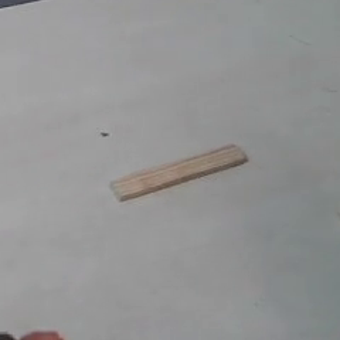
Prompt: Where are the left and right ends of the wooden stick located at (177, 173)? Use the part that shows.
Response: (113, 192) and (245, 152)

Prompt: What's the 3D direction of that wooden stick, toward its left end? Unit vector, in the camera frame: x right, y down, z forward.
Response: [-0.85, 0.26, -0.46]

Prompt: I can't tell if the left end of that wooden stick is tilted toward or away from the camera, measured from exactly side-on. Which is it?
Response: toward the camera

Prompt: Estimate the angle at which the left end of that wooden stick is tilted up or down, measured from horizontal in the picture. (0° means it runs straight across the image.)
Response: down by 17 deg

